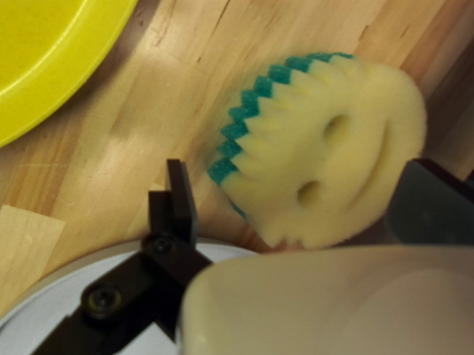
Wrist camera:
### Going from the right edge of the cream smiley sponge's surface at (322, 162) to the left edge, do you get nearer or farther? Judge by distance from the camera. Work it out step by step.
Normal (right, down, forward): (0.43, 0.39, -0.82)
Result: Nearer.

